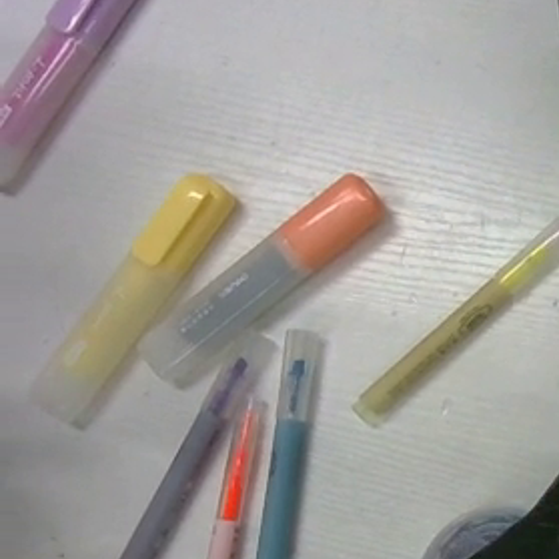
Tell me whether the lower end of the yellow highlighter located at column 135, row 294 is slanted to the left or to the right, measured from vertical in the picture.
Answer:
left
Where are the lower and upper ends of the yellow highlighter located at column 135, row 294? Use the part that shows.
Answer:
column 47, row 413 and column 217, row 183
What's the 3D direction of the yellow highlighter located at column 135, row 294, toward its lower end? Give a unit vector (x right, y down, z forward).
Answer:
(-0.56, 0.83, 0.07)
